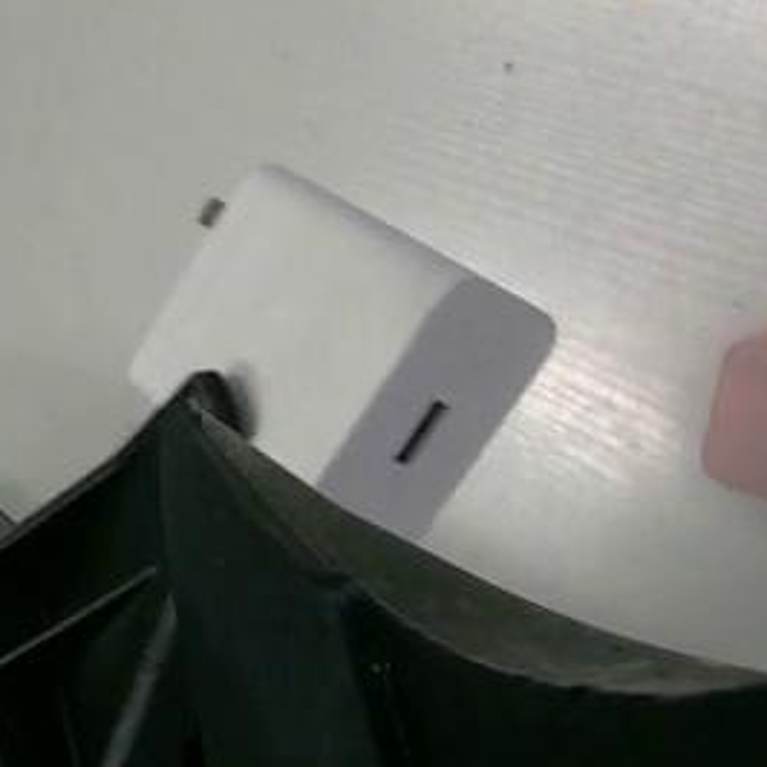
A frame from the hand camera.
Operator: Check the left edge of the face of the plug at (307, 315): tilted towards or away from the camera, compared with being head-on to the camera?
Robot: away from the camera
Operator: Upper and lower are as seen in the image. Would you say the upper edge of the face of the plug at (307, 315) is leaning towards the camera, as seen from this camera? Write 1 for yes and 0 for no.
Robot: 0
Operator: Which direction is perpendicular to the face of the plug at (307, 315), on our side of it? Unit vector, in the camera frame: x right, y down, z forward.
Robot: [-0.59, -0.25, -0.77]
